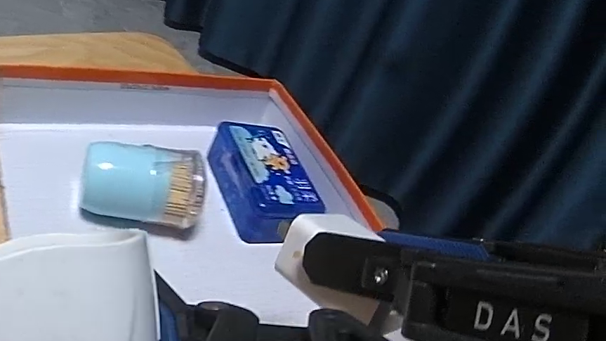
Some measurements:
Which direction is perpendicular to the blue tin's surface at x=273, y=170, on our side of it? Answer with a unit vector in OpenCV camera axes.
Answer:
[0.45, -0.73, -0.52]
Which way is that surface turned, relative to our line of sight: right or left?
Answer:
Right
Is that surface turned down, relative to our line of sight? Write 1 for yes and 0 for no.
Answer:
0
